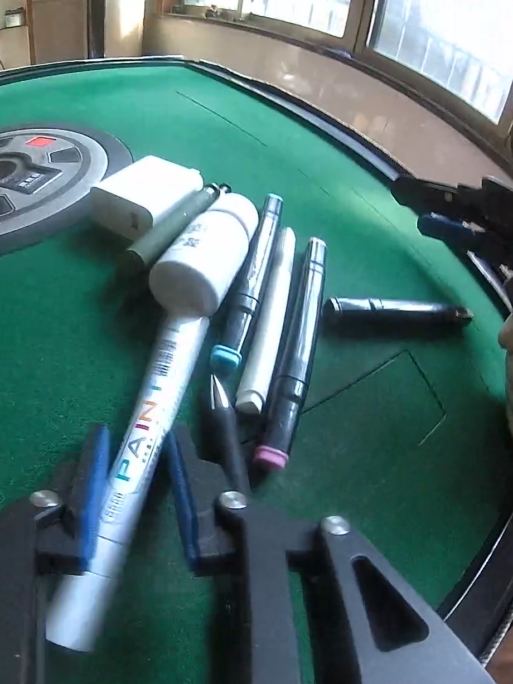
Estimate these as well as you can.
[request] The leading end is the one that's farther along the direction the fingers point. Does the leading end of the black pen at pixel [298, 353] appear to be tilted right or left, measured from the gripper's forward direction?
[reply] Right.
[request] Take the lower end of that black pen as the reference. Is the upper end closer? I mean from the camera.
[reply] No.
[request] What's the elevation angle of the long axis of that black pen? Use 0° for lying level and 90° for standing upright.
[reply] 0°.
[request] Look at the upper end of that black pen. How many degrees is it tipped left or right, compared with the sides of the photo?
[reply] Right by 13°.
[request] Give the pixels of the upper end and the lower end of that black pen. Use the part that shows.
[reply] [318, 238] and [266, 467]
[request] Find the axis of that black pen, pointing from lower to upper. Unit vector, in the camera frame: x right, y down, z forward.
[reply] (0.25, -0.73, 0.63)
